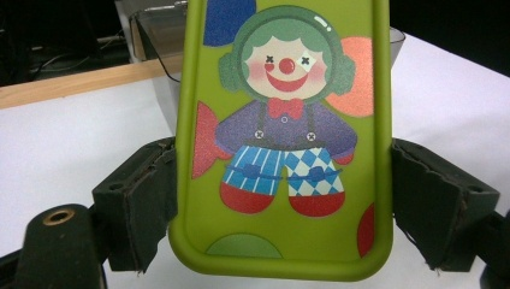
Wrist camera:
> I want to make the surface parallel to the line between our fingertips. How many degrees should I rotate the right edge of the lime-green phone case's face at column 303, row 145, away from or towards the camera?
Turn it away from the camera by 6 degrees
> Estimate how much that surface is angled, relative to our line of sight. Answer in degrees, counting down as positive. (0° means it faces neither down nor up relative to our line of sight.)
-4
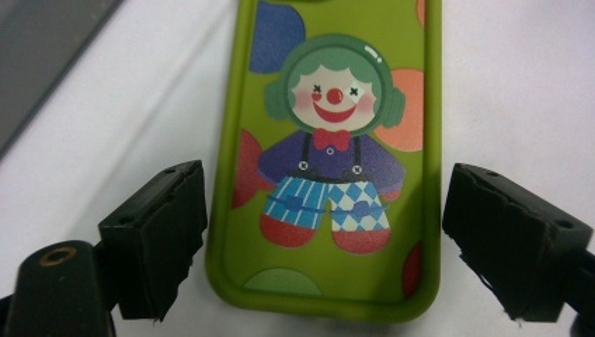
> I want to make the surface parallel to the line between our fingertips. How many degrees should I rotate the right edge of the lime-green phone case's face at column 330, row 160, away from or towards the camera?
Turn it away from the camera by 1 degree
